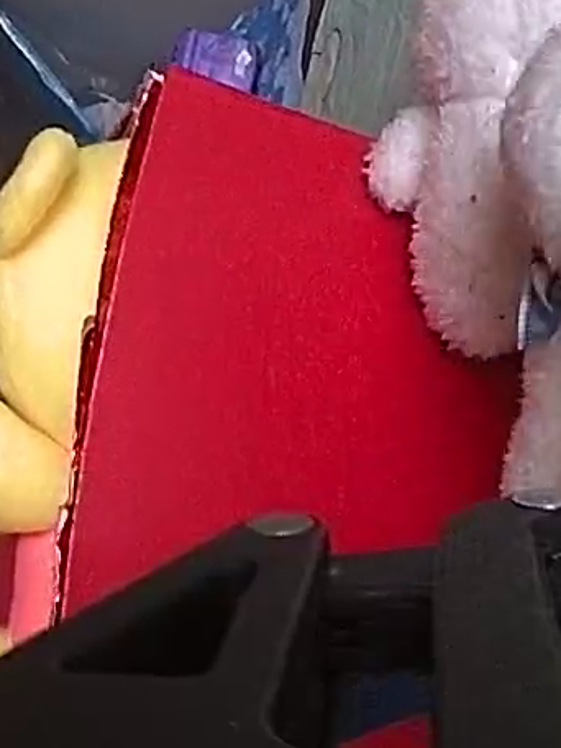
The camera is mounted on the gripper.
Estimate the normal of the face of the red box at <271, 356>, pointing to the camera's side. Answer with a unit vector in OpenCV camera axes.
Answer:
[0.30, -0.12, -0.95]
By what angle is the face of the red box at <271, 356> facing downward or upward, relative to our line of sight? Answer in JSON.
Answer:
{"direction": "up", "degrees": 8}
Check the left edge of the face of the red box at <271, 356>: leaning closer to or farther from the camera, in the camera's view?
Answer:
closer
